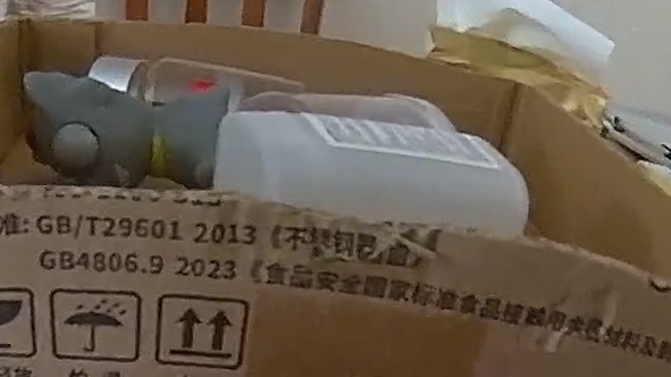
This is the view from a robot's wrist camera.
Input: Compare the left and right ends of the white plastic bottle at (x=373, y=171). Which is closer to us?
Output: left
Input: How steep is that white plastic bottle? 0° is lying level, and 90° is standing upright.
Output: 3°
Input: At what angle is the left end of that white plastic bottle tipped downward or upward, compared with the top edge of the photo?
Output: 10° up
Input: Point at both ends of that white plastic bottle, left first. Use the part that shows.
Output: (x=215, y=150) and (x=529, y=204)
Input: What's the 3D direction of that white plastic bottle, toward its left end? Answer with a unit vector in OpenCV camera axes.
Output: (-0.89, -0.10, -0.44)
